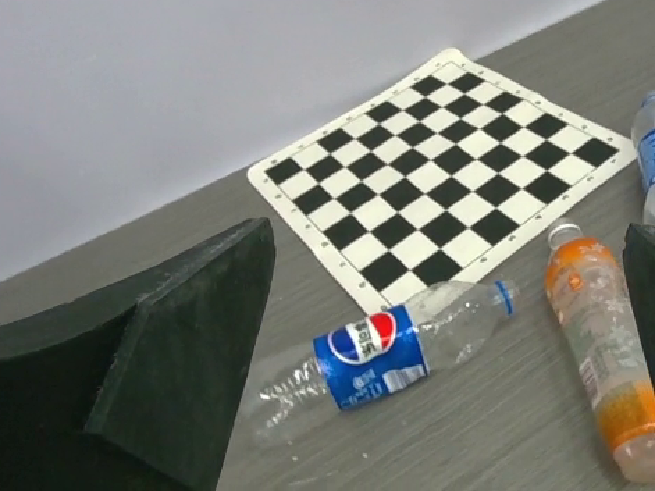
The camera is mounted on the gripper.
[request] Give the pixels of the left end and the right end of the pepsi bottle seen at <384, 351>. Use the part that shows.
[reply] <238, 421> and <515, 288>
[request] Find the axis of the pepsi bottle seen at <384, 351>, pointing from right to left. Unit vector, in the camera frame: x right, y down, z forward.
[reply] x=-0.92, y=0.38, z=-0.01
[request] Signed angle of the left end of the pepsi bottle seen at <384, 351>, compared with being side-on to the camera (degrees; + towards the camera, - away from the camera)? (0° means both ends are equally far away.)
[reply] 2
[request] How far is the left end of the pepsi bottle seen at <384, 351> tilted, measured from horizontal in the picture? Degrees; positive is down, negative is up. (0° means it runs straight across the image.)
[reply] 26
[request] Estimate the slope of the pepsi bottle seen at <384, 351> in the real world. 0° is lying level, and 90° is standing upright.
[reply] 2 degrees
